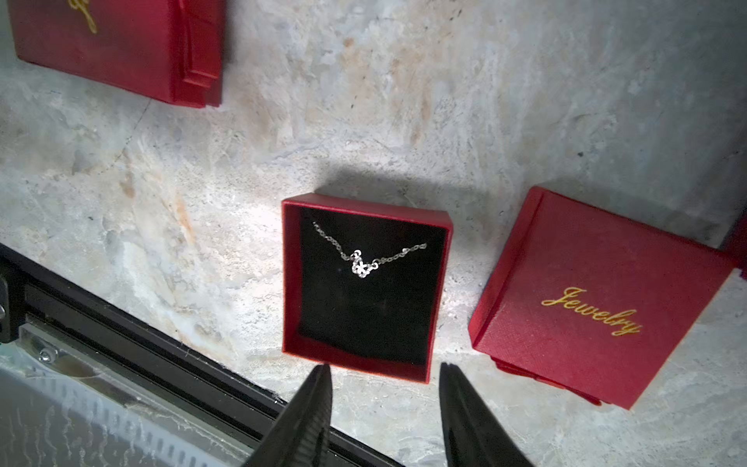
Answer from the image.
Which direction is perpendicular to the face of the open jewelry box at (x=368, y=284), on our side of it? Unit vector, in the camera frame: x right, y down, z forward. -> (-0.16, 0.29, -0.94)
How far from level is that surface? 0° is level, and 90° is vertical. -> 1°.
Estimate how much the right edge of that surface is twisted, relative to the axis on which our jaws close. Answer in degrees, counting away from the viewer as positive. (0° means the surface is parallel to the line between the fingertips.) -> -8
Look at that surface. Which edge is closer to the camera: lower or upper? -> Upper.
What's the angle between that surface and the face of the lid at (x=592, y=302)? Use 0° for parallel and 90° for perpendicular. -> 1°.
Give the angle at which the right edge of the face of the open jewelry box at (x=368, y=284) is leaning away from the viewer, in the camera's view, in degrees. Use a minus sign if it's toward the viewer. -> -12
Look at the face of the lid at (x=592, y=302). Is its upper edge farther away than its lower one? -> Nope.
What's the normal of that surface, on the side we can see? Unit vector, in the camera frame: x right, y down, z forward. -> (-0.18, 0.27, -0.95)
